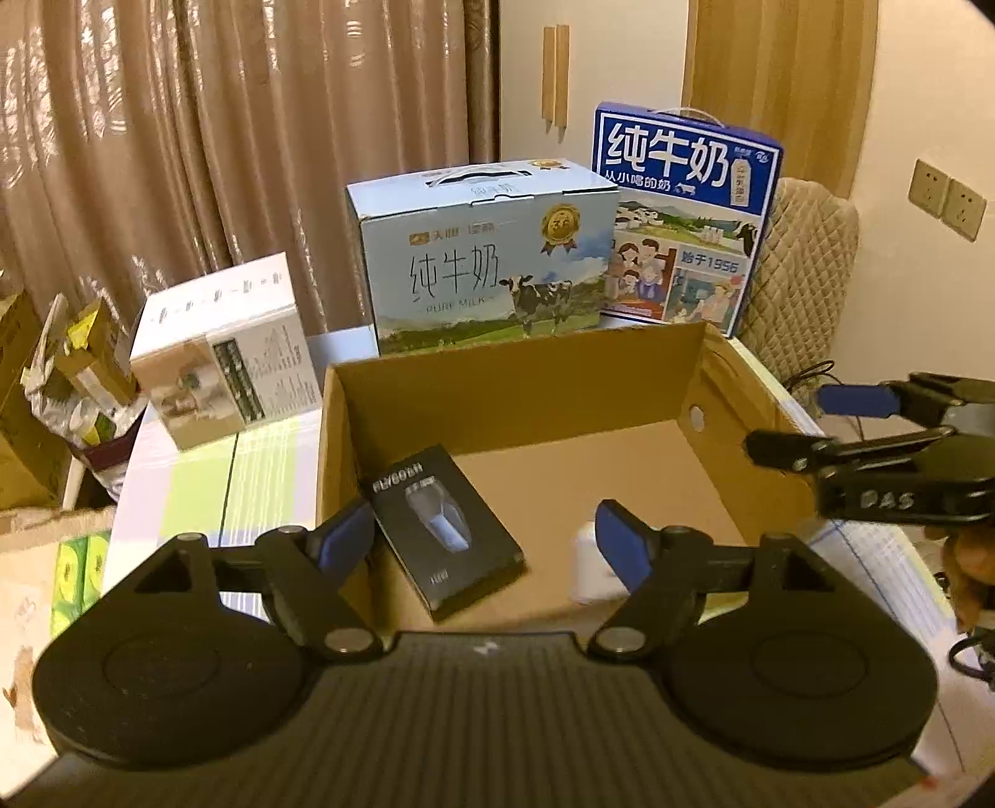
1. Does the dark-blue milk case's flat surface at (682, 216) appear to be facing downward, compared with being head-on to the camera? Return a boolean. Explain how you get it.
Normal (right, down, forward): x=-0.26, y=0.66, z=-0.70
Result: True
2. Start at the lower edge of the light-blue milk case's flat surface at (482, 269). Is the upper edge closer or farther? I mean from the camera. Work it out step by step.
Normal (right, down, forward): x=0.38, y=0.64, z=-0.67
Result: Closer.
